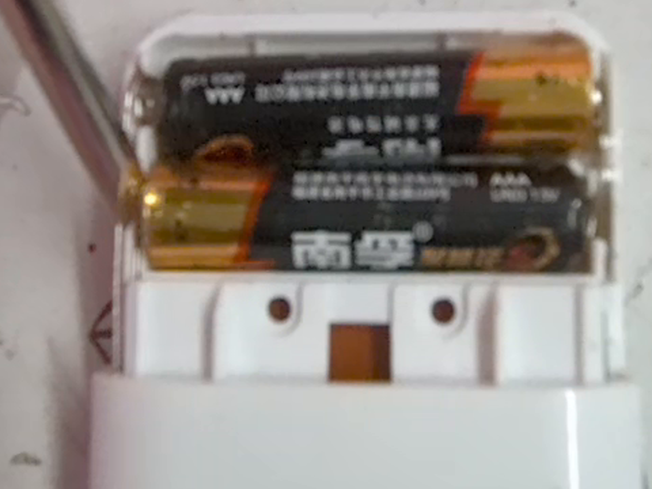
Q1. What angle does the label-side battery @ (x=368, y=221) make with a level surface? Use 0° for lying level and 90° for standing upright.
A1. 1°

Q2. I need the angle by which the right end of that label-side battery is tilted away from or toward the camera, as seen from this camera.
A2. 4° toward the camera

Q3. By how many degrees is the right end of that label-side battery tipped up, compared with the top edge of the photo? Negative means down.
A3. 0

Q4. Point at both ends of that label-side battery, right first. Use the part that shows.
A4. (x=595, y=221) and (x=140, y=220)

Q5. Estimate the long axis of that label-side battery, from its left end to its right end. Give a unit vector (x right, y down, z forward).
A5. (0.99, 0.01, -0.11)

